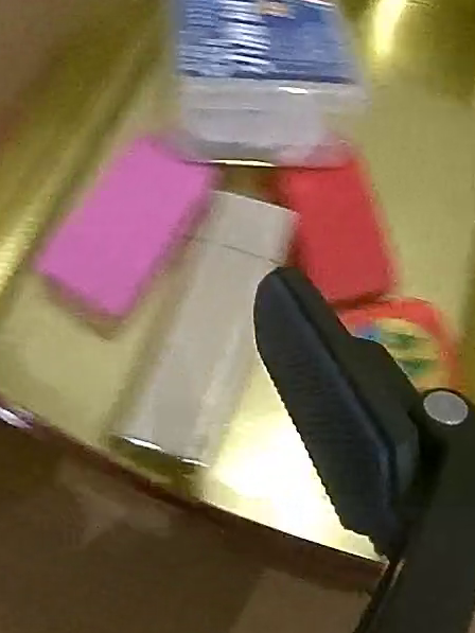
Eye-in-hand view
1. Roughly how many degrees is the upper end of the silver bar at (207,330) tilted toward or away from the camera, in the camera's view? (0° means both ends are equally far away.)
Away from the camera by 18 degrees
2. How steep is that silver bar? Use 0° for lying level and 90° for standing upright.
2 degrees
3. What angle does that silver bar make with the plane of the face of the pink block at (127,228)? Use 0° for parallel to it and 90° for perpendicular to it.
0 degrees
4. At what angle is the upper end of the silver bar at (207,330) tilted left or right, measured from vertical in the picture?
Right by 17 degrees
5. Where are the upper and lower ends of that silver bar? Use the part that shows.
(245,195) and (163,462)
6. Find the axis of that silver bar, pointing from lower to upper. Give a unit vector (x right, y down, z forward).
[0.24, -0.92, 0.32]
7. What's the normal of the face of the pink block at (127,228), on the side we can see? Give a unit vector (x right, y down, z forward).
[0.15, -0.30, -0.94]
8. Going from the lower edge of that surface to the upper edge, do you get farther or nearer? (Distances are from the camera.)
Farther
